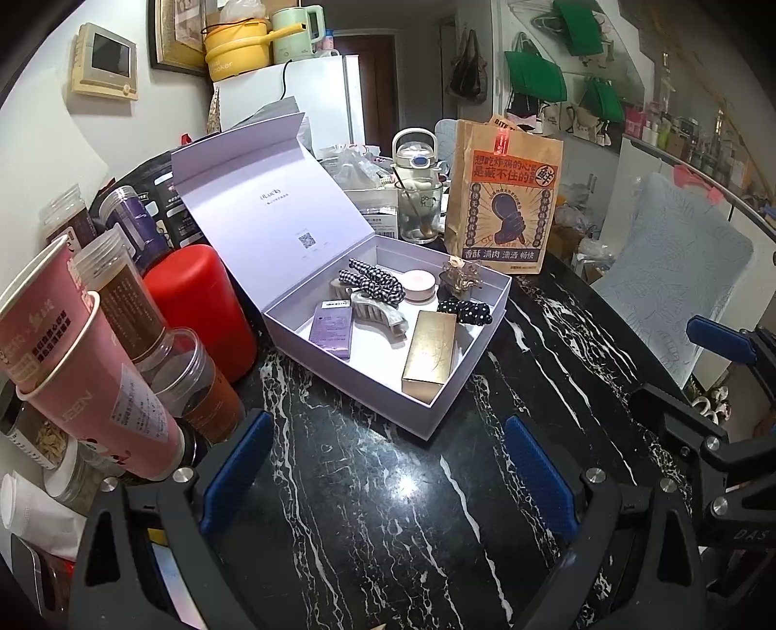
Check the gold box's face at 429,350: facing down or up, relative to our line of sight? up
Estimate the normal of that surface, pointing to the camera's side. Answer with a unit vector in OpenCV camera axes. x=-0.03, y=-0.72, z=-0.69
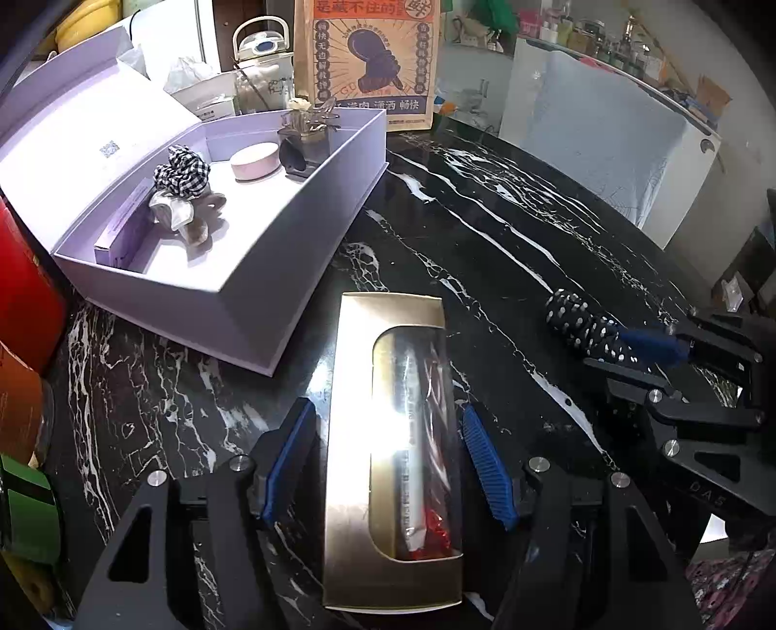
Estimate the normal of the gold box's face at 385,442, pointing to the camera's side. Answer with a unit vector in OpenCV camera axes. x=0.07, y=-0.51, z=-0.85
